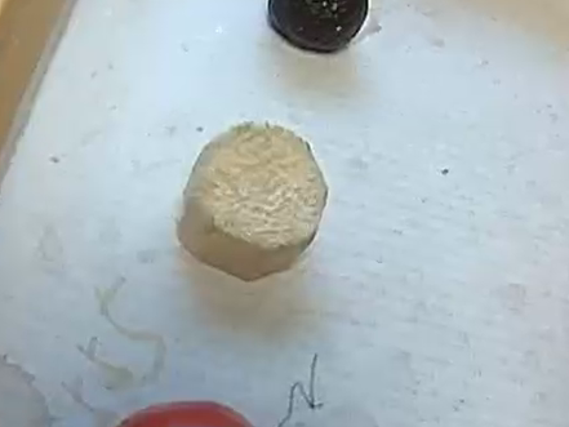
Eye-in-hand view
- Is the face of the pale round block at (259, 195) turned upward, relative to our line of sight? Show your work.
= Normal (right, down, forward): [0.31, -0.38, -0.87]
Result: yes
